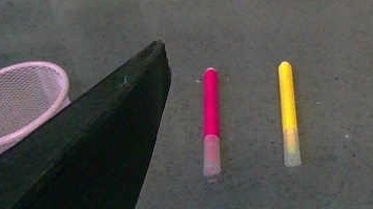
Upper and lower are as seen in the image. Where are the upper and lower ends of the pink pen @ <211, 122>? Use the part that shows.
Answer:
<211, 67> and <212, 181>
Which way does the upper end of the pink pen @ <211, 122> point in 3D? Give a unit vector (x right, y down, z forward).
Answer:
[0.02, -0.74, 0.67]
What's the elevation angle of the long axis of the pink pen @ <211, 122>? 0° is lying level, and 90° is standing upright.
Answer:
2 deg
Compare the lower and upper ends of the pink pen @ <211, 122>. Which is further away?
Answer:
the upper end
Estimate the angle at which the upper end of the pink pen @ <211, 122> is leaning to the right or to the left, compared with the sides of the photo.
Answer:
0 deg
